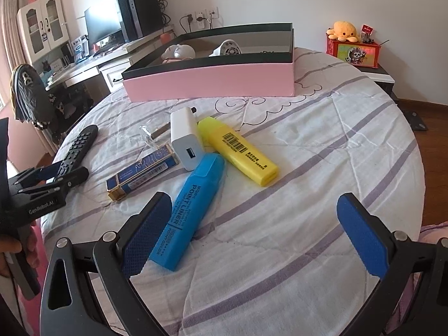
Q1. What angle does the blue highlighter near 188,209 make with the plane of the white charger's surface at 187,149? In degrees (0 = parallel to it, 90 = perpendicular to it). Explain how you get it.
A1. Ends: lower 162,266; upper 216,153
Axis, upper to lower (right, down, forward): x=-0.35, y=0.77, z=-0.54
Other normal: x=0.15, y=0.67, z=-0.73
Result: 58°.

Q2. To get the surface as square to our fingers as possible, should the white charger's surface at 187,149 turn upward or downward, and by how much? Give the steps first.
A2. Normal (right, down, forward): x=0.15, y=0.67, z=-0.73
Fingers: x=0.14, y=-0.40, z=0.91
Result: Turn it upward by 20°.

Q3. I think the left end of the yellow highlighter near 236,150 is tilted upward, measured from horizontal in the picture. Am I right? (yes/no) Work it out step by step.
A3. Ends: left 199,120; right 274,179
Result: Yes.

